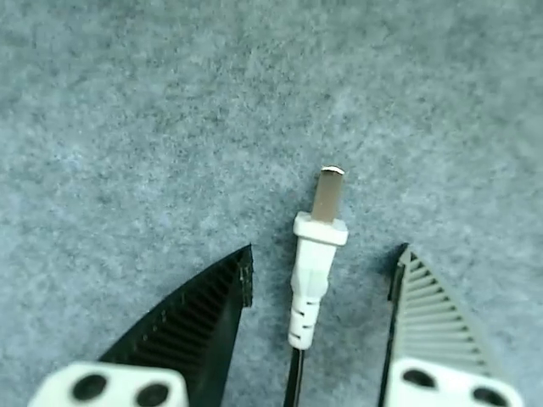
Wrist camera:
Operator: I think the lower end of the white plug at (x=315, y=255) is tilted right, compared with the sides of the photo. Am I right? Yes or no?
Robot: no
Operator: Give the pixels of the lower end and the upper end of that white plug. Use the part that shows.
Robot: (x=298, y=348) and (x=332, y=166)
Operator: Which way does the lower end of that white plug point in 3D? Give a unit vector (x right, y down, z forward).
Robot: x=-0.19, y=0.98, z=0.01
